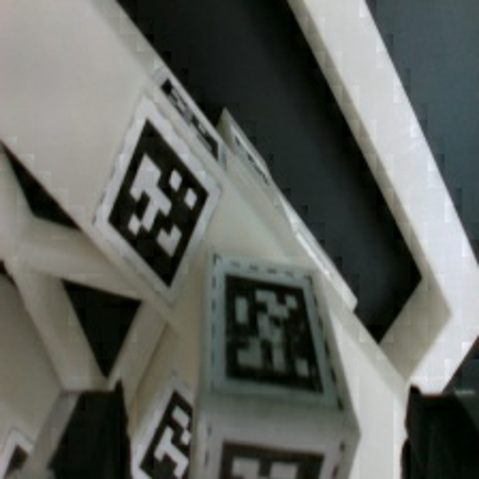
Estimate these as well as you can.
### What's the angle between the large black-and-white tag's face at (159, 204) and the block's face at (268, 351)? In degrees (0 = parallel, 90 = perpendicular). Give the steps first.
Normal (right, down, forward): x=0.06, y=0.32, z=-0.94
Other normal: x=0.14, y=-0.84, z=-0.52
Result: 77°

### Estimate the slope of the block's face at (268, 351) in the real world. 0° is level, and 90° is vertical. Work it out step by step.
Normal (right, down, forward): x=0.14, y=-0.84, z=-0.52
Up: x=0.10, y=0.33, z=-0.94
Result: 77°

